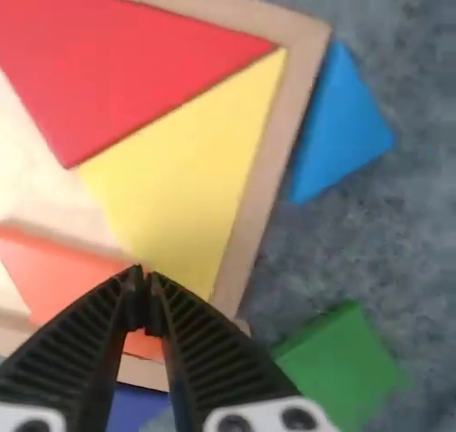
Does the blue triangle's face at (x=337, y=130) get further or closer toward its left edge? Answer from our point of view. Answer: closer
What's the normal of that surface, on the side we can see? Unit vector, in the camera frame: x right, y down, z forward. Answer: x=0.16, y=0.18, z=-0.97
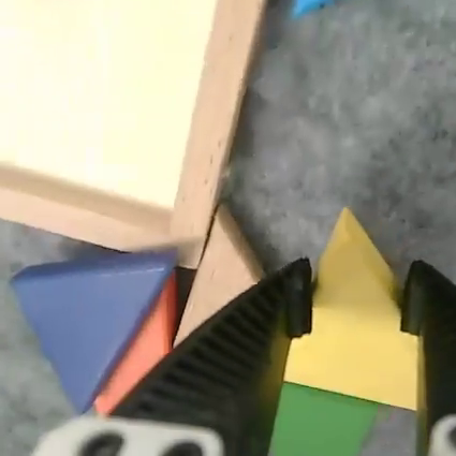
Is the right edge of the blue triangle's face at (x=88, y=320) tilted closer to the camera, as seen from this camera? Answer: yes
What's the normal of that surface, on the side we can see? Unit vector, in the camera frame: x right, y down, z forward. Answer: x=-0.26, y=0.44, z=-0.86
